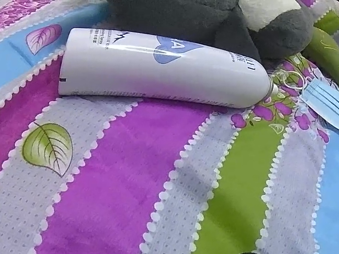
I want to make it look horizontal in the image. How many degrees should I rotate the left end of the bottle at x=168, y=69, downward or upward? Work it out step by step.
Ends: left x=62, y=61; right x=274, y=93
Result: turn it down by 9 deg

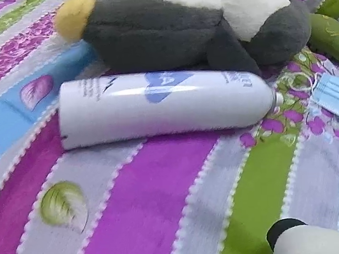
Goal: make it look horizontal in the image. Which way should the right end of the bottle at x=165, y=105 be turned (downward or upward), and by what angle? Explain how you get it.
Ends: right x=276, y=98; left x=58, y=123
Result: turn it down by 7 deg

